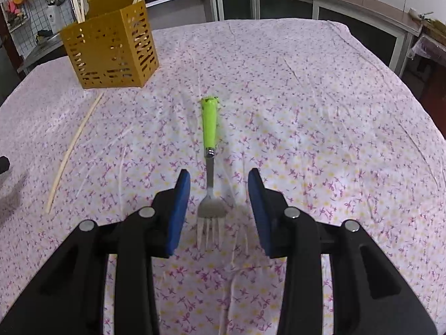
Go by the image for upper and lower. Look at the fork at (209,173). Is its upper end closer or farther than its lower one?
farther
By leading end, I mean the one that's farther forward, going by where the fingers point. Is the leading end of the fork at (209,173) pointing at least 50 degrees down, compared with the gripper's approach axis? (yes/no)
no
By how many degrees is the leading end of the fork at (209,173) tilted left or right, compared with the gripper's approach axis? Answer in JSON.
{"direction": "left", "degrees": 2}
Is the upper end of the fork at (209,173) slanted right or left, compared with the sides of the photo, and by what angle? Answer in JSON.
{"direction": "left", "degrees": 1}
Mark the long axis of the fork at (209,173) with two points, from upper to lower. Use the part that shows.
(208,97) and (211,249)
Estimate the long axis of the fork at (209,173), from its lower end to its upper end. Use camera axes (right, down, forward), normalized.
x=-0.05, y=-0.87, z=0.49
